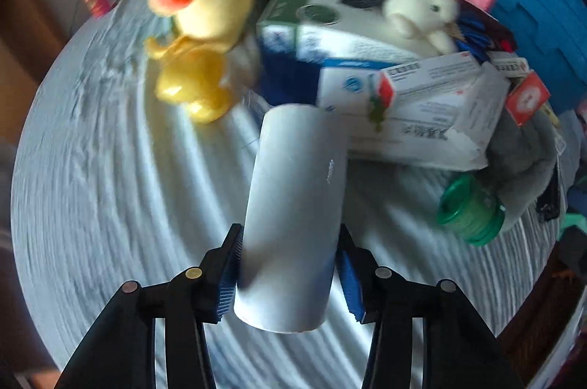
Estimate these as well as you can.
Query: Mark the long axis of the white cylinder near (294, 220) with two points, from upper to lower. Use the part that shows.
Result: (311, 105) and (275, 333)
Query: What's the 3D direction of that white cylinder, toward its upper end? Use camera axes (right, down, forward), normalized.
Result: [0.15, -0.98, 0.15]
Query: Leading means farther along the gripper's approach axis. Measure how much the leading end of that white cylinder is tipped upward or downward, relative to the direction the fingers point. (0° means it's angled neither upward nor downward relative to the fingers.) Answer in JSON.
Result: {"direction": "up", "degrees": 60}
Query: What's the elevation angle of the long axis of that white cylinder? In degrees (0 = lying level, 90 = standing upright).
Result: 5 degrees
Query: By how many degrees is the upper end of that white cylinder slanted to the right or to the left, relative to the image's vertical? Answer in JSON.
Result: {"direction": "right", "degrees": 9}
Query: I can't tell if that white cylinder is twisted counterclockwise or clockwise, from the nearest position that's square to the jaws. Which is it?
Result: CW
